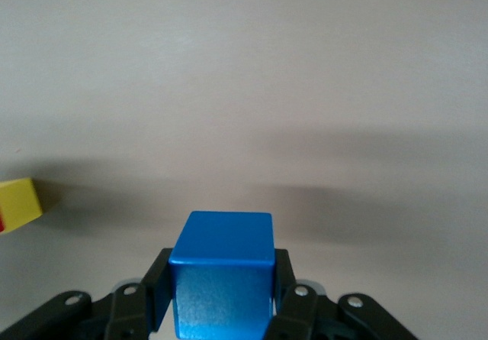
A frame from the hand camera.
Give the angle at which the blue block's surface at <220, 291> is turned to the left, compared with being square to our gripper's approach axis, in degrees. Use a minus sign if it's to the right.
2

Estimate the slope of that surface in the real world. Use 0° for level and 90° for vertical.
5°

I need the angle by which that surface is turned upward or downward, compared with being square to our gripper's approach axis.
Down by 7°

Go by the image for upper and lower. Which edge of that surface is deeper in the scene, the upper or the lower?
Lower

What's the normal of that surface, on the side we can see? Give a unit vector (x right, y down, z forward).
x=-0.03, y=0.27, z=-0.96

